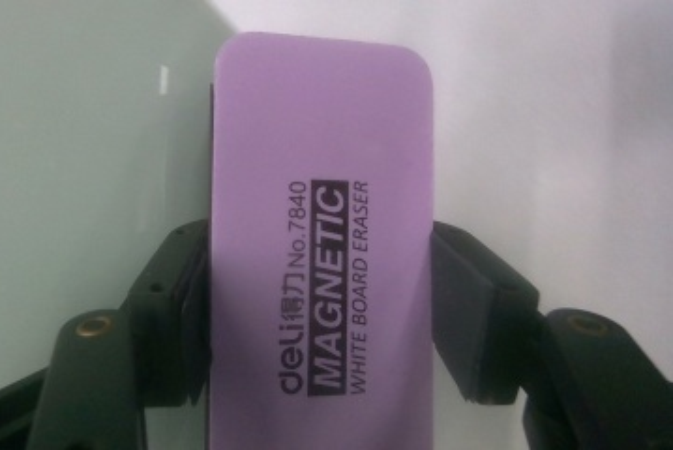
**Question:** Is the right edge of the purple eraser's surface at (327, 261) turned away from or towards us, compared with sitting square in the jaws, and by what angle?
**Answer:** away from us by 7°

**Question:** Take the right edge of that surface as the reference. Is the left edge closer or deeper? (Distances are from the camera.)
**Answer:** closer

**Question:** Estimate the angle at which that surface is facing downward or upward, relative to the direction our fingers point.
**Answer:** upward by 23°

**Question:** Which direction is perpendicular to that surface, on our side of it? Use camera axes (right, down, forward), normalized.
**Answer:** [0.27, -0.10, -0.96]

